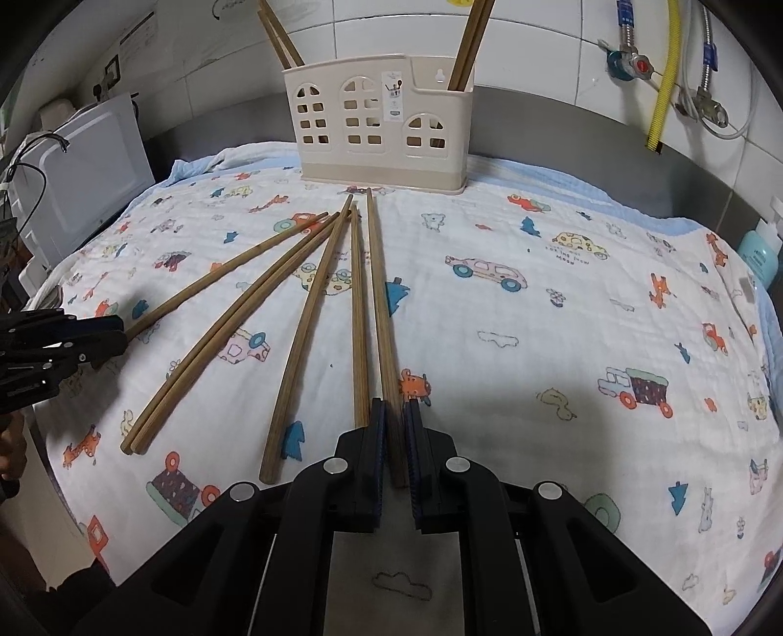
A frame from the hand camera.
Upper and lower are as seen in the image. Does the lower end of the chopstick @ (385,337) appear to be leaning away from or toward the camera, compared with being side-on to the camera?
Toward the camera
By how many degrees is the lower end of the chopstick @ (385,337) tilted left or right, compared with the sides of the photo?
Right by 6 degrees
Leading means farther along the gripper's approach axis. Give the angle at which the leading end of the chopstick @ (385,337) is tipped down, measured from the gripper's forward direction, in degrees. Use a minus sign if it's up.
-35
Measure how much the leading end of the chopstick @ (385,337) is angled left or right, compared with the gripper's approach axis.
Left by 7 degrees
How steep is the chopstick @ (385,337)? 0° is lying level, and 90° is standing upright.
1 degree
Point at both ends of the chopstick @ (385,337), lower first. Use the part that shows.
(401,487) and (369,187)
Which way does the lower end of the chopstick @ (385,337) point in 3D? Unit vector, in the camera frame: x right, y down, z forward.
[0.10, 0.73, -0.67]
